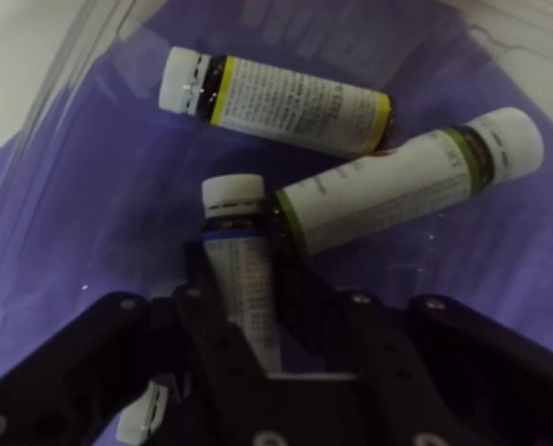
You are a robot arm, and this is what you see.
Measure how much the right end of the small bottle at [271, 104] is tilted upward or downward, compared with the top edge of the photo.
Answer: 15° down
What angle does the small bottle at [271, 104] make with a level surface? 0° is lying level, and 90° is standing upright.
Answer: 3°
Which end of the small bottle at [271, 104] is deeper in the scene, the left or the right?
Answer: right
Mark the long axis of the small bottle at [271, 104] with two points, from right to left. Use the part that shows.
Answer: [388, 134] and [162, 76]
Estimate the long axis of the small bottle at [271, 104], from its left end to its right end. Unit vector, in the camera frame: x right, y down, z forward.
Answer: x=0.94, y=0.25, z=0.25
